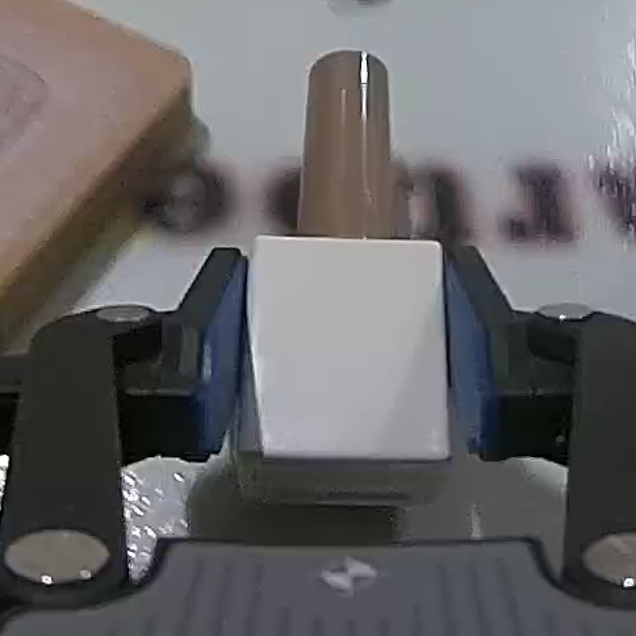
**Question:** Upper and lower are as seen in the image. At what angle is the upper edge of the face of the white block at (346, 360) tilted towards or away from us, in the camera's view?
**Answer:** 22° away from us

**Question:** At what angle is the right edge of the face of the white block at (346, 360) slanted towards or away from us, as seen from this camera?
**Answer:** 5° away from us

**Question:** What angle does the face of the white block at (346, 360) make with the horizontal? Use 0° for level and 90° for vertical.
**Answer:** 7°

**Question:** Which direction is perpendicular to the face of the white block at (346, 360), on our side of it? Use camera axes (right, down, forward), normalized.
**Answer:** [0.05, -0.41, -0.91]

